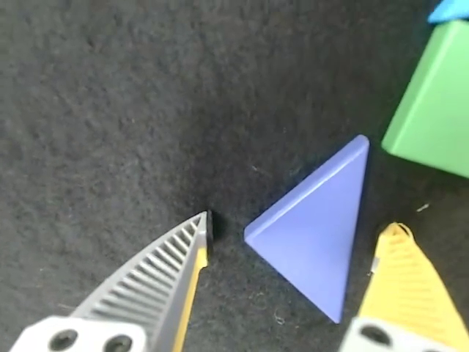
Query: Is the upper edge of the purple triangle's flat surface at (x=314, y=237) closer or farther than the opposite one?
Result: Closer.
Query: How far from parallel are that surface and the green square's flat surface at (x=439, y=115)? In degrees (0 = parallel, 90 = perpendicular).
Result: 2 degrees.
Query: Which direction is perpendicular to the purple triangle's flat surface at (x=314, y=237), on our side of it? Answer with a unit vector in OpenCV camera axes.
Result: [-0.02, 0.38, -0.92]
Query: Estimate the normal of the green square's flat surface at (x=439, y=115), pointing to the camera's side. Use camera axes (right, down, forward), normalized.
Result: [-0.05, 0.38, -0.92]
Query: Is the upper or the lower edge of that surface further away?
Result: Lower.
